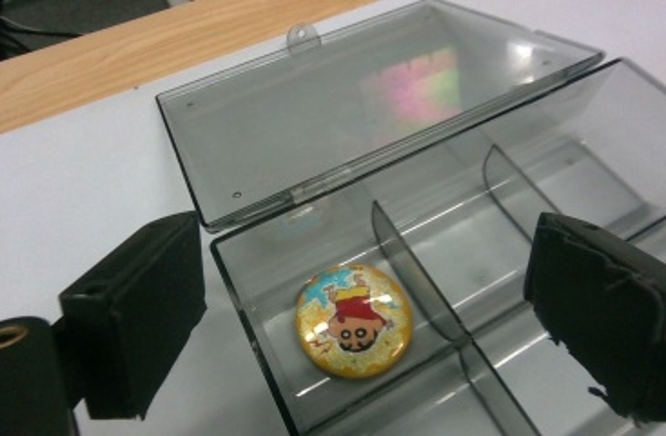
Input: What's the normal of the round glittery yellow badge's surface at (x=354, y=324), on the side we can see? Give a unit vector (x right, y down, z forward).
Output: [-0.05, -0.52, -0.85]
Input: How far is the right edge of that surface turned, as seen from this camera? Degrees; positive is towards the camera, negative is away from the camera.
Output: 0
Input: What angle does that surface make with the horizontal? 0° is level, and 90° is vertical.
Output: 2°.
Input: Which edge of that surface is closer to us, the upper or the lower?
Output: The lower edge.
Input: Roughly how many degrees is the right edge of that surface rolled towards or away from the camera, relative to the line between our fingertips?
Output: 4° towards the camera.
